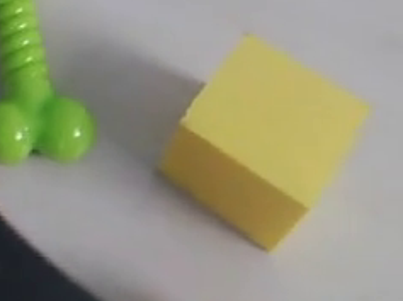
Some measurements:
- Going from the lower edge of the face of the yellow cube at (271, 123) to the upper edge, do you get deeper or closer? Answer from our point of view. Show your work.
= Normal (right, down, forward): x=0.24, y=-0.42, z=-0.88
Result: deeper
